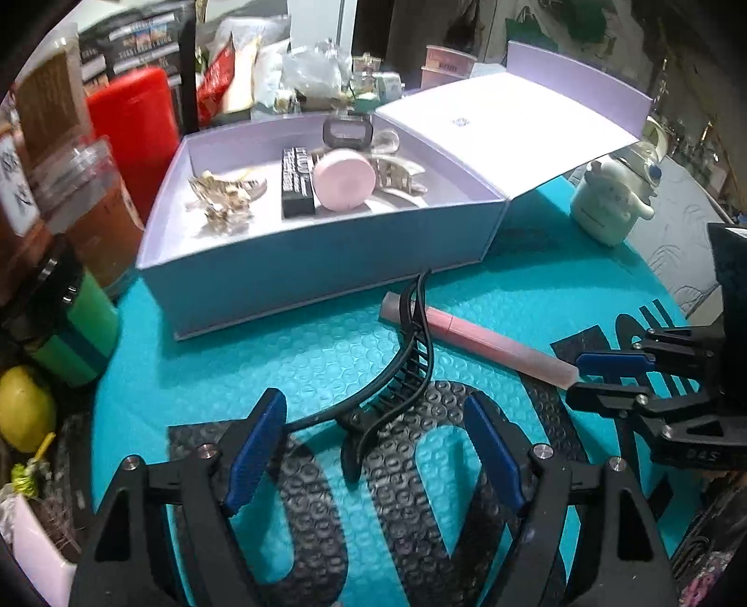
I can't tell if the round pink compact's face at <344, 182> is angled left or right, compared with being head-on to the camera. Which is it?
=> right
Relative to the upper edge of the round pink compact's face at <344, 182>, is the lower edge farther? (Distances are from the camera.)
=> yep
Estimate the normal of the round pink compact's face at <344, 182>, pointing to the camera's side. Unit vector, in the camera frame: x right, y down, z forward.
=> x=0.40, y=0.69, z=-0.61
